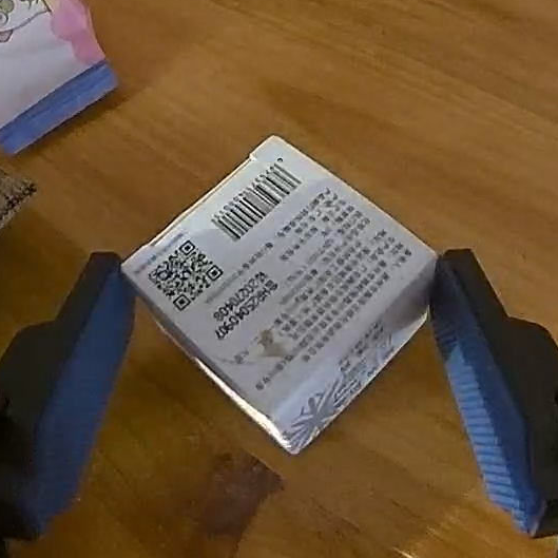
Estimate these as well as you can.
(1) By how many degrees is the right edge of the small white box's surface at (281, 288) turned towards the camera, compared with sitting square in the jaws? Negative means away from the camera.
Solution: 7
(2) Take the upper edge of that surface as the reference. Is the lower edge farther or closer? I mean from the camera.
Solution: closer
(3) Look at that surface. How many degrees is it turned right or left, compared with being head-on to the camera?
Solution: 7 degrees left
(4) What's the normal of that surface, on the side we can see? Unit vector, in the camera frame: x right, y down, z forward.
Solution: (-0.12, -0.34, -0.93)
